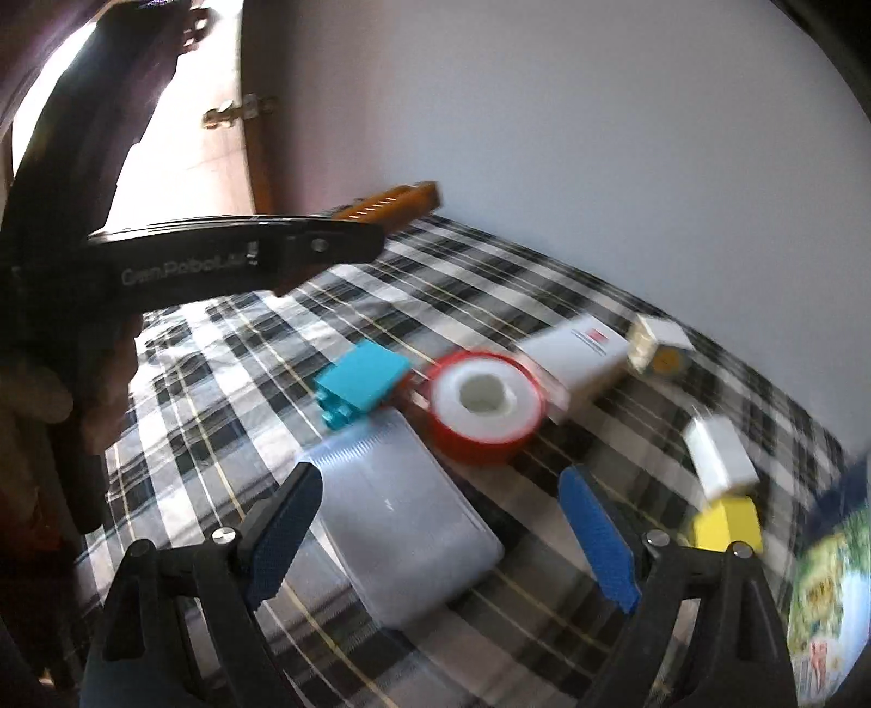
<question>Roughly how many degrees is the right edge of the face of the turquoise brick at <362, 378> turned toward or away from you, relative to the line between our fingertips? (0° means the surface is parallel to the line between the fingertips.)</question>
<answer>Away by 1 degree.</answer>
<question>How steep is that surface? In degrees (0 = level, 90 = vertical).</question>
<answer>5 degrees.</answer>
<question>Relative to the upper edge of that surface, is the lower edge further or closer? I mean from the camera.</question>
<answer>Closer.</answer>
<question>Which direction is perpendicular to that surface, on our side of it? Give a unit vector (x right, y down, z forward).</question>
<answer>x=0.02, y=-0.70, z=-0.71</answer>
